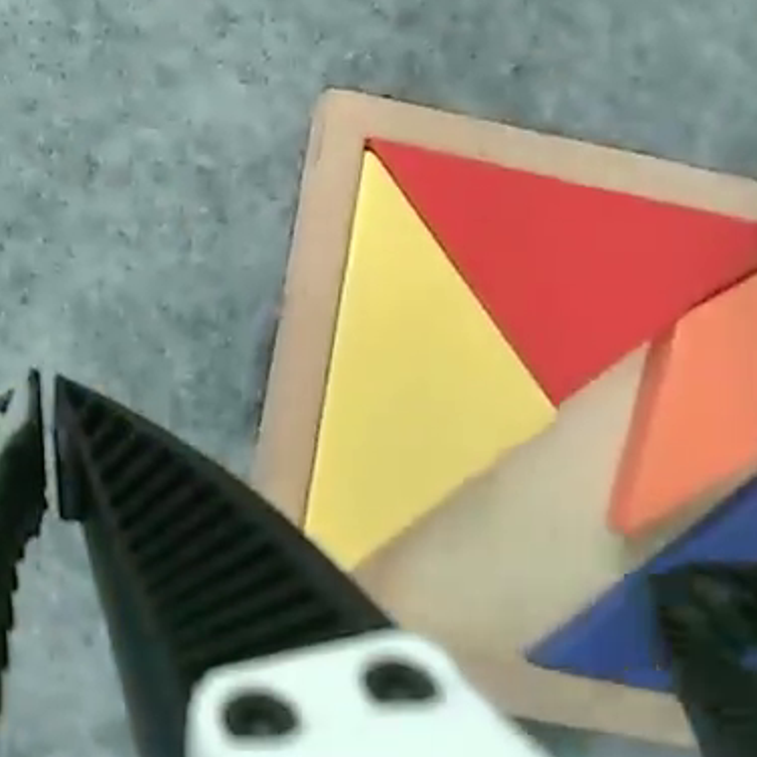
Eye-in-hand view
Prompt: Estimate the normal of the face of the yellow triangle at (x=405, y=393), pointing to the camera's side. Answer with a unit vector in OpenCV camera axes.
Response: (0.32, -0.05, -0.95)

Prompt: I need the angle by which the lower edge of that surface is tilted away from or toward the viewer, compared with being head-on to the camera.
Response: 2 degrees toward

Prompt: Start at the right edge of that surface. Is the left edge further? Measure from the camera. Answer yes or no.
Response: no

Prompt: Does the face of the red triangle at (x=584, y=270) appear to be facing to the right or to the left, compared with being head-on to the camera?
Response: right

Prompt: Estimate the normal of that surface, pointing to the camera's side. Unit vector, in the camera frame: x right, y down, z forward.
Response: (0.34, -0.05, -0.94)

